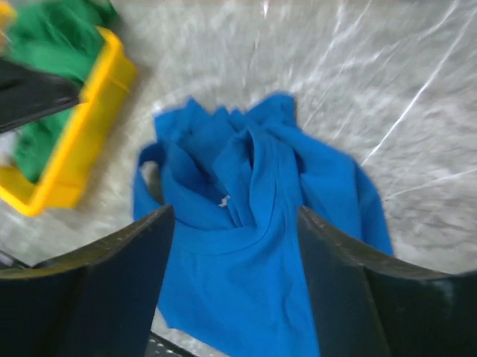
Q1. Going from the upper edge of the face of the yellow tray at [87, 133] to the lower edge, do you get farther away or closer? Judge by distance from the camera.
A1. Farther away

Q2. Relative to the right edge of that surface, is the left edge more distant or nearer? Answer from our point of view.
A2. Nearer

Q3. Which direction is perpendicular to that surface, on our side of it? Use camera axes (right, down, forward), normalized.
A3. x=0.90, y=0.40, z=-0.19

